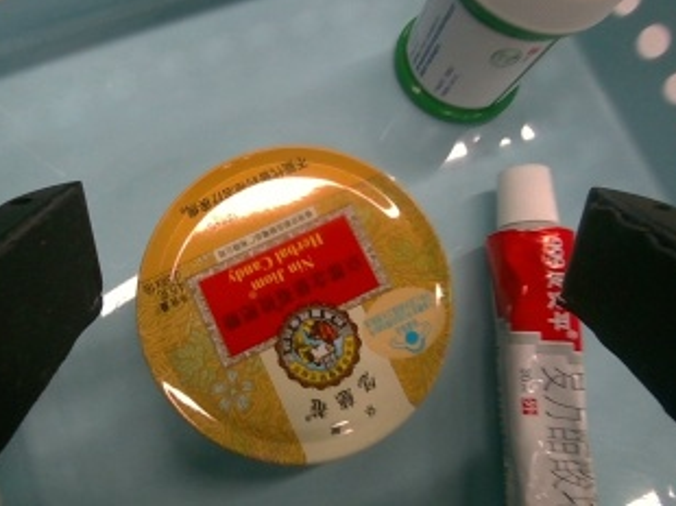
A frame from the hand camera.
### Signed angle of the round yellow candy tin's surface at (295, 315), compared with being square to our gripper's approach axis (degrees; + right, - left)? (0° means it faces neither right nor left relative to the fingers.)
3

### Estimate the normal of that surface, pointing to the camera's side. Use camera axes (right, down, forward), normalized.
[0.13, -0.17, -0.98]

